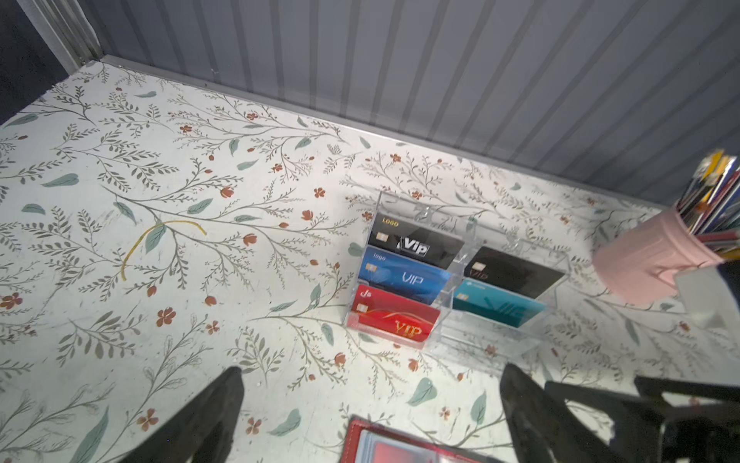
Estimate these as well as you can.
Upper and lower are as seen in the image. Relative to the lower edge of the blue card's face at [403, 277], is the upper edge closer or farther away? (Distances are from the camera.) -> Closer.
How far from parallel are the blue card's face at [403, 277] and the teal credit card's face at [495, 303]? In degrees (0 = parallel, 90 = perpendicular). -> 4 degrees.
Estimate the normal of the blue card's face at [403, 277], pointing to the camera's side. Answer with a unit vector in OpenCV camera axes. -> (-0.17, 0.62, -0.77)
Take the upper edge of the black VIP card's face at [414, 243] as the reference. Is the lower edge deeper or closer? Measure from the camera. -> Deeper.
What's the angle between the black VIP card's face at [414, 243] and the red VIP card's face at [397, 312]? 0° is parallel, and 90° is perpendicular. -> 16 degrees.
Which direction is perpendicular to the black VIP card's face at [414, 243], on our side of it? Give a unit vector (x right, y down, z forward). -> (-0.17, 0.66, -0.73)
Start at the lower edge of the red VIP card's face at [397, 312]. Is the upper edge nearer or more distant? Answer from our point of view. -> Nearer.
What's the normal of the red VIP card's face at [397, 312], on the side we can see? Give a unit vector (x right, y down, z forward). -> (-0.11, 0.44, -0.89)
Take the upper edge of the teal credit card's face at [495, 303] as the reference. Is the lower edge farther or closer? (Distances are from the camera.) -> Farther.
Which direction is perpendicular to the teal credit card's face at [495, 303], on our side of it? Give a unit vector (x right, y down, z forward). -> (-0.20, 0.66, -0.72)
